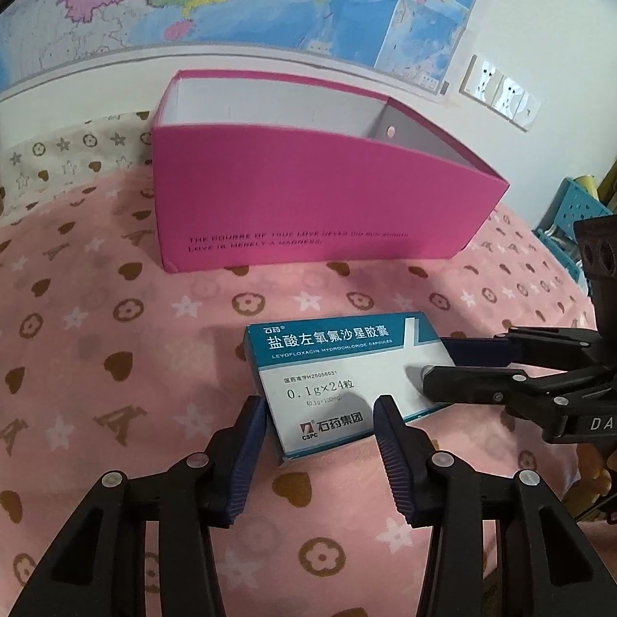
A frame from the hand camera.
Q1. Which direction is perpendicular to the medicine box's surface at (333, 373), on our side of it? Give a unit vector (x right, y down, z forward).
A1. (0.25, -0.61, -0.75)

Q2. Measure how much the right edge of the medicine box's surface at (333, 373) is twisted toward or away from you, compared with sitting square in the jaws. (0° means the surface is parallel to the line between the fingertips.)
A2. 16 deg away

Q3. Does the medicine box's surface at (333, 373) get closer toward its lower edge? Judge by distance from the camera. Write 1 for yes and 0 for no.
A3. 1

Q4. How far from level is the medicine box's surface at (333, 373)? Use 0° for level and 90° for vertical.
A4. 3 deg

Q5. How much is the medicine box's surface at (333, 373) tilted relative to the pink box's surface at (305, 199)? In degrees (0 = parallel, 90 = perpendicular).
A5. 90 deg

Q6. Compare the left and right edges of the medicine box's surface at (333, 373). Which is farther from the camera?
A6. right

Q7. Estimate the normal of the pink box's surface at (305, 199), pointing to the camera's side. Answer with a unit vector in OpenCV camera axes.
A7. (0.30, 0.79, -0.54)

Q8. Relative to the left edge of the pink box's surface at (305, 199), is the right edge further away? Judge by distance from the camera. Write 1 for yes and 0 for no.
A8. 1

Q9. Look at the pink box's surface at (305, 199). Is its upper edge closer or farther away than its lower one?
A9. closer

